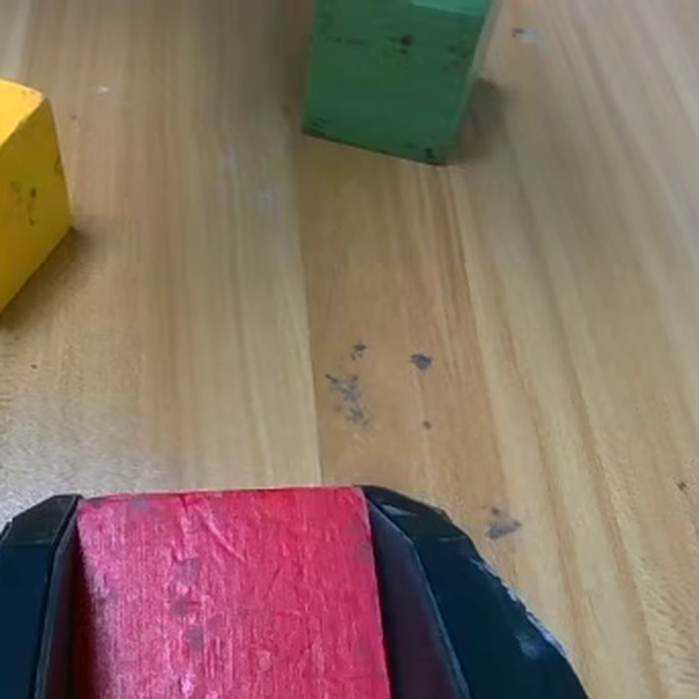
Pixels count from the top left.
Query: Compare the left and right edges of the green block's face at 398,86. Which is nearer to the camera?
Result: Right
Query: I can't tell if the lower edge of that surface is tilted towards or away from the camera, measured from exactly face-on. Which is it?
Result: Away
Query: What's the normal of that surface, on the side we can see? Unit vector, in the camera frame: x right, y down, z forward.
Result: x=-0.29, y=0.70, z=-0.65
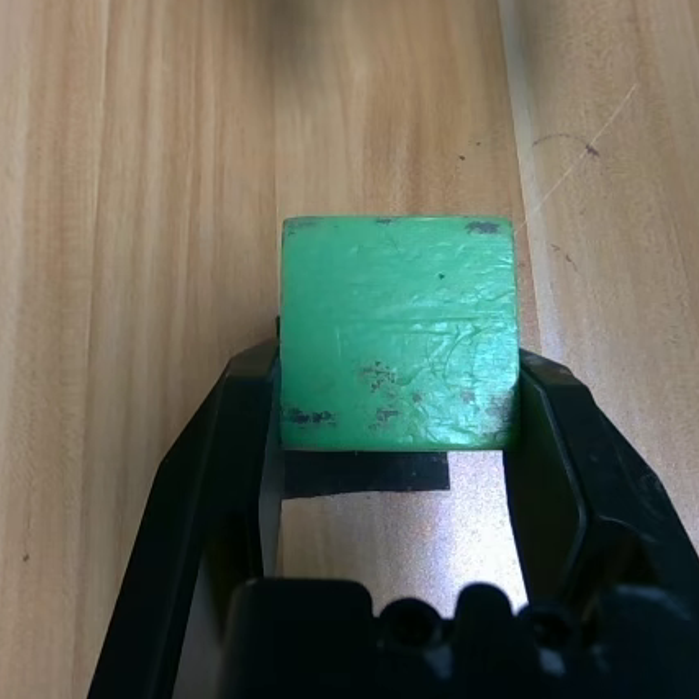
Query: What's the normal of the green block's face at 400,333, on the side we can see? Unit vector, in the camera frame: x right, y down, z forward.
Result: x=-0.02, y=-0.08, z=-1.00
